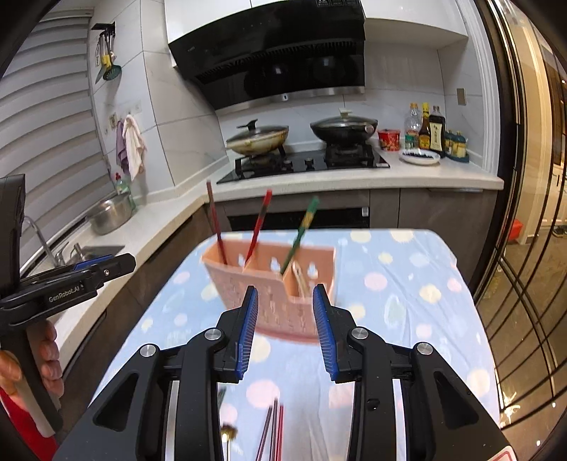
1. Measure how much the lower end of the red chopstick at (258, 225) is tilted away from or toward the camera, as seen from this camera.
away from the camera by 23 degrees
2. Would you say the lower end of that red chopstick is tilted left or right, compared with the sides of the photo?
left
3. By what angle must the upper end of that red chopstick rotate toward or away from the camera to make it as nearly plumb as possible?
turn it toward the camera by 2 degrees
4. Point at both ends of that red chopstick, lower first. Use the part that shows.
(247, 261) and (270, 189)
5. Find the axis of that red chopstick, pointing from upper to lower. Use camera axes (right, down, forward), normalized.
(-0.32, 0.87, 0.37)
